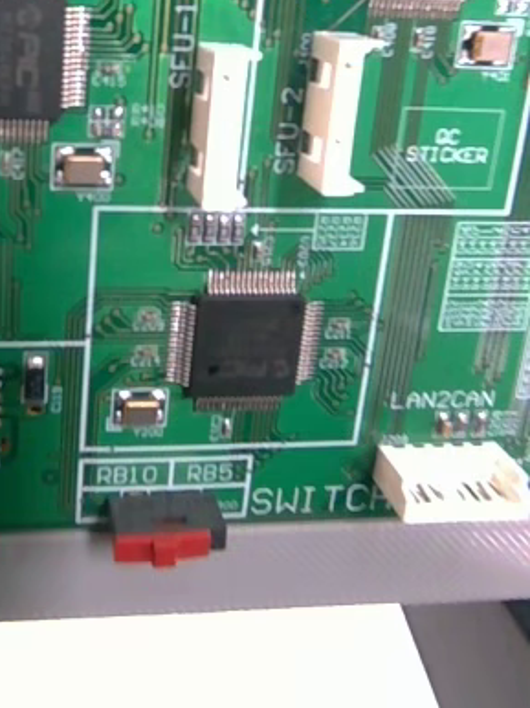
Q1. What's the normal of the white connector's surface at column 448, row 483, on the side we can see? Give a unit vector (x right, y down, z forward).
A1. [0.35, -0.51, -0.79]

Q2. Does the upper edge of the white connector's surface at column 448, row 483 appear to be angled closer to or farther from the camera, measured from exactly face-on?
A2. farther

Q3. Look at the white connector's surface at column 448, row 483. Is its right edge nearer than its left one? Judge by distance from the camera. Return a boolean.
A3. false

